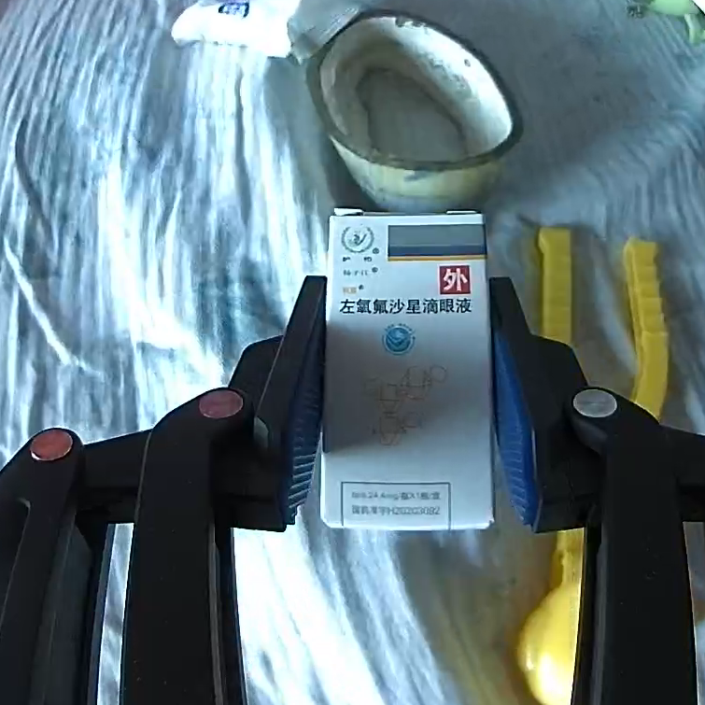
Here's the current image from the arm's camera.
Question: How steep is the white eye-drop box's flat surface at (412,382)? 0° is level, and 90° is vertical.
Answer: 13 deg

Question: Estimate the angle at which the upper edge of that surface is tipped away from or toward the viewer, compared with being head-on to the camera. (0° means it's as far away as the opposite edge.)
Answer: Away by 3 deg

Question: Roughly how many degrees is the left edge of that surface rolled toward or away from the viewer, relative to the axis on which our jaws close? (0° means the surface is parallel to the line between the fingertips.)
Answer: Toward by 1 deg

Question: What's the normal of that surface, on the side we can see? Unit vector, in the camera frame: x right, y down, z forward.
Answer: (-0.07, -0.11, -0.99)

